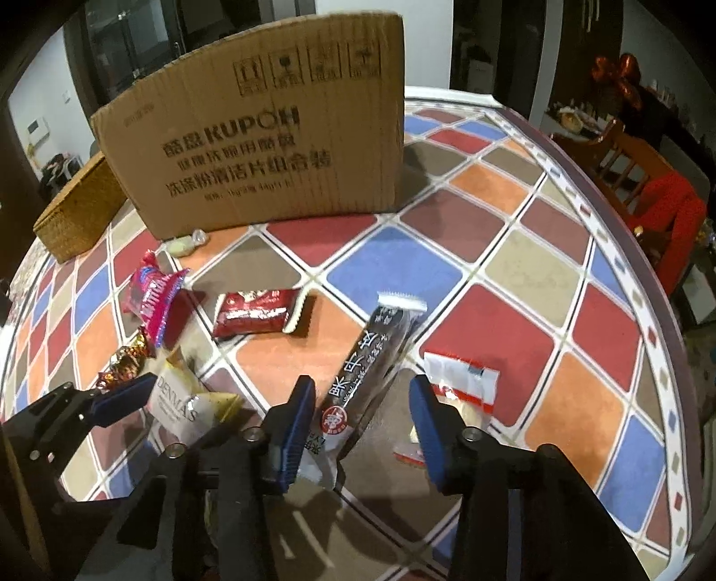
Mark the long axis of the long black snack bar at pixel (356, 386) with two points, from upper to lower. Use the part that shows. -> (405, 292) and (303, 477)
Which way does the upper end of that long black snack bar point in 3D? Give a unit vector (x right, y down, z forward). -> x=0.47, y=-0.76, z=0.45
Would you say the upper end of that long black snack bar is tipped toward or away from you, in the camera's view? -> Away
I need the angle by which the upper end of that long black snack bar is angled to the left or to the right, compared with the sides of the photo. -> Right by 29 deg
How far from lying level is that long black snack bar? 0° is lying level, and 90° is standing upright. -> 2 deg
